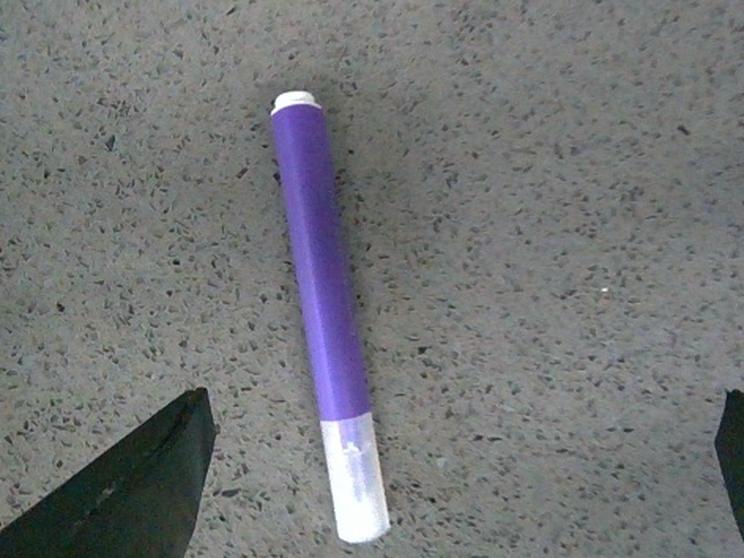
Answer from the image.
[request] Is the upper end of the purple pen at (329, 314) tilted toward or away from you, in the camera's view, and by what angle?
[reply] 3° away from me
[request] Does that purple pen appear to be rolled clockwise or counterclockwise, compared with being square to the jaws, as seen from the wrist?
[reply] Counterclockwise
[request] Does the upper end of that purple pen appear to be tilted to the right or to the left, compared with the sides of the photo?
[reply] To the left
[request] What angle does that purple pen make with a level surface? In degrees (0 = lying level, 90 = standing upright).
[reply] 0°
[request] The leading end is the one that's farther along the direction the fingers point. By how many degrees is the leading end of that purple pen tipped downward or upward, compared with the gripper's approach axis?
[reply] 56° upward
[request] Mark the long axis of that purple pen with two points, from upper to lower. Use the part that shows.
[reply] (292, 92) and (367, 541)
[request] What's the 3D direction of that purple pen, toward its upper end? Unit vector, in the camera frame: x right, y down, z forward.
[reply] x=-0.17, y=-0.98, z=0.09
